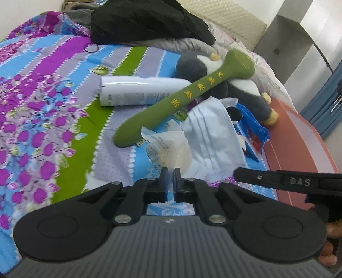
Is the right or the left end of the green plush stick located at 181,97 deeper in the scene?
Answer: The right end
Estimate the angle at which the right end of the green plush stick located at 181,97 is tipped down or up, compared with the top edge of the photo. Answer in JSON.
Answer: {"direction": "up", "degrees": 32}
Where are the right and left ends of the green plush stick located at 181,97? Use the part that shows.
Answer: 249,56 and 114,143
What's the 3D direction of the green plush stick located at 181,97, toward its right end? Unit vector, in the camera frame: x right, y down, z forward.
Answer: x=0.72, y=-0.57, z=0.40
